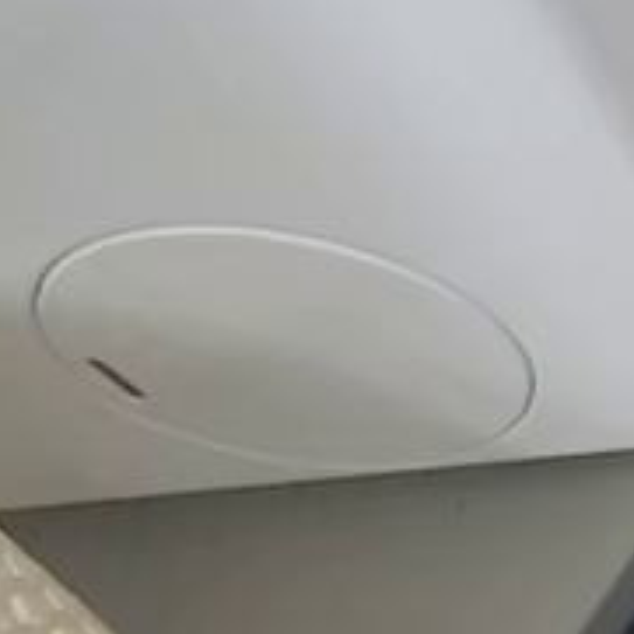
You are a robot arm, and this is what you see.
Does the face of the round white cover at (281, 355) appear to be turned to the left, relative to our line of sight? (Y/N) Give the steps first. Normal (right, down, forward): [-0.20, 0.85, -0.49]
Result: Y
